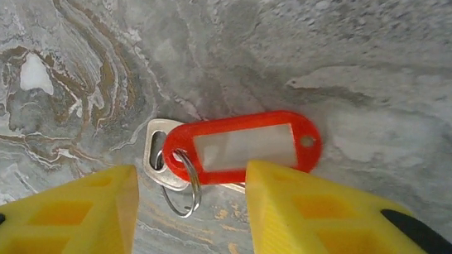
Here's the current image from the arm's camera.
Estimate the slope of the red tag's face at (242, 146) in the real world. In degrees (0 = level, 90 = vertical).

6 degrees.

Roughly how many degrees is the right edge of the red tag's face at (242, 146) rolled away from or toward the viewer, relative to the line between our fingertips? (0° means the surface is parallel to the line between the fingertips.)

20 degrees toward.

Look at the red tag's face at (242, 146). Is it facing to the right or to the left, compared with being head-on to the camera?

Left.

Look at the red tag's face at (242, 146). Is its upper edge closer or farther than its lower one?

Closer.

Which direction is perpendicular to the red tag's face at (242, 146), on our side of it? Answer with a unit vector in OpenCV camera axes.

(-0.24, 0.32, -0.92)

